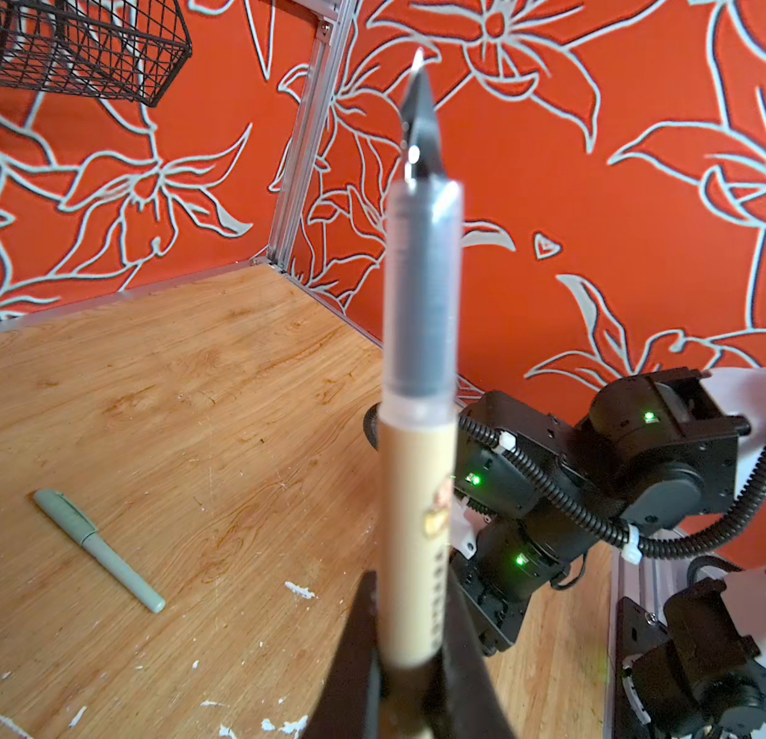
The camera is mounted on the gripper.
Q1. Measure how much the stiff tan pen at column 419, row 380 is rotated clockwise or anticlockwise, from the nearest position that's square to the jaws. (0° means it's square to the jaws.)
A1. 1 degree clockwise

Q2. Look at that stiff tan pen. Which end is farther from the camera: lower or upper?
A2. Lower

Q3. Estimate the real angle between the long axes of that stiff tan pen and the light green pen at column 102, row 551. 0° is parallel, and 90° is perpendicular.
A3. 60 degrees

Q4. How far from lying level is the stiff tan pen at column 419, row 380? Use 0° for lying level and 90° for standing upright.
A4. 59 degrees

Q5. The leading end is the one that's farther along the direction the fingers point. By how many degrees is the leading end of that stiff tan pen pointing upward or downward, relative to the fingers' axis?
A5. 75 degrees up

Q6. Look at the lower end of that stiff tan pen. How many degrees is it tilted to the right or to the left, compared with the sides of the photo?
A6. 1 degree left

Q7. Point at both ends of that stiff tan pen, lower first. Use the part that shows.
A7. column 411, row 738 and column 427, row 50

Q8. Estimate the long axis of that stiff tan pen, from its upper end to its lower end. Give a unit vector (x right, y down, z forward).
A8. x=-0.01, y=0.97, z=0.23

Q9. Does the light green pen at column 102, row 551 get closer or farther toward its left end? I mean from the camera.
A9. Farther

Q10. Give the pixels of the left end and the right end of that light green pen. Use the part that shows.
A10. column 39, row 489 and column 161, row 610

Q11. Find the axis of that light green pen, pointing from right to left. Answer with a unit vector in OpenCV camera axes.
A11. x=-0.80, y=-0.56, z=0.19

